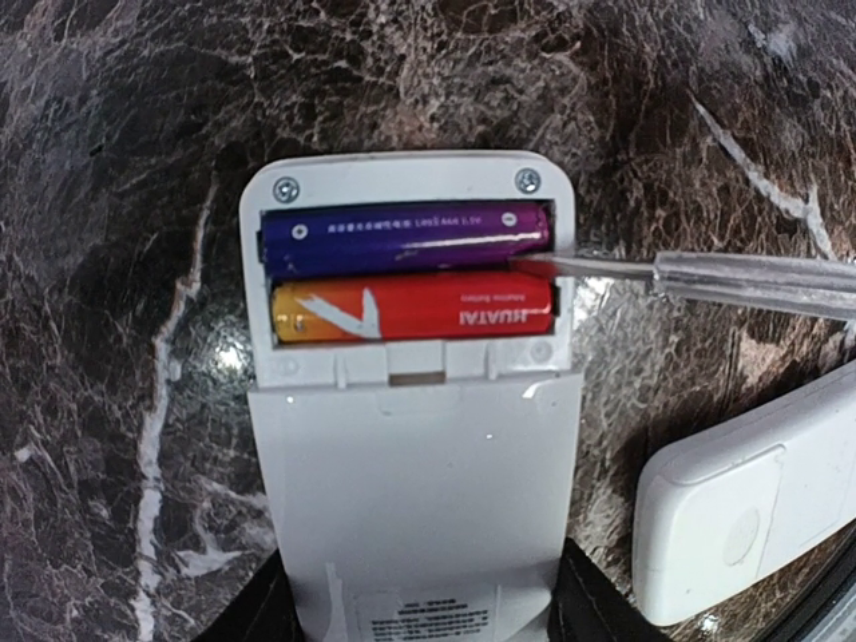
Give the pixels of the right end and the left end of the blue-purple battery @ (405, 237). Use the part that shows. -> (549, 231) and (260, 249)
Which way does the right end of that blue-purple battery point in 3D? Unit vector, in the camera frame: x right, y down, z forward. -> [0.99, -0.07, 0.10]
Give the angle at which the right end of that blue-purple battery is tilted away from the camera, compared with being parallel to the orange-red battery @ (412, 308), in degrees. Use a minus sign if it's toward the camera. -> 2
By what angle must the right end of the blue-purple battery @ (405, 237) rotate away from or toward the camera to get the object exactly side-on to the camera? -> turn it 4° toward the camera
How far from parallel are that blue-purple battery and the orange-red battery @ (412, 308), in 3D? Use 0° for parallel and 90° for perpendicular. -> 2°
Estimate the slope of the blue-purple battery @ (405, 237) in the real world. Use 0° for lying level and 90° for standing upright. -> 1°
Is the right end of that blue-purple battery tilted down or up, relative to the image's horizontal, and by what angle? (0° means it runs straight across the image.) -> 4° up
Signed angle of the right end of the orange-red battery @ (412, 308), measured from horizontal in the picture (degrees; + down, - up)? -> -3
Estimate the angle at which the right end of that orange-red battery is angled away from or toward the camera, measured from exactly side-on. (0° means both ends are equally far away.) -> 2° away
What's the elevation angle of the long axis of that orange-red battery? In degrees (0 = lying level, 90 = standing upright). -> 1°
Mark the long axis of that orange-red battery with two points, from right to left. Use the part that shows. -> (552, 302) and (272, 315)
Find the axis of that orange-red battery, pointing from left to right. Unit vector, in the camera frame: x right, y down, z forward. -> [1.00, -0.05, 0.06]
